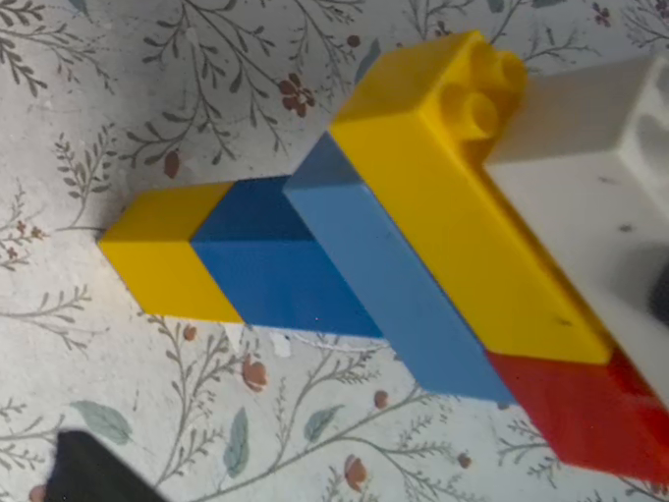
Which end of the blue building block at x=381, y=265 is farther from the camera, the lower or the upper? the lower end
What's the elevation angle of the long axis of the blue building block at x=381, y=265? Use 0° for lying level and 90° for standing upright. 3°
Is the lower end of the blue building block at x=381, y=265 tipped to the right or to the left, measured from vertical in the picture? to the right
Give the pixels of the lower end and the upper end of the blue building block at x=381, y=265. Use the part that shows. x=480, y=408 and x=298, y=147
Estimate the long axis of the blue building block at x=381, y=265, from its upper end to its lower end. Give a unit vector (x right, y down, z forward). x=0.41, y=0.79, z=0.45
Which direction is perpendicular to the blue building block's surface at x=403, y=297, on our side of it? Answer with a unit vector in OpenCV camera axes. x=-0.34, y=0.62, z=-0.71
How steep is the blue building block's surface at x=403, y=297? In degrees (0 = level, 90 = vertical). 86°
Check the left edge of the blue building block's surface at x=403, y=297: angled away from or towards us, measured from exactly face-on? away from us
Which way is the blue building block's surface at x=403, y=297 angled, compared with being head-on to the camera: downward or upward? downward
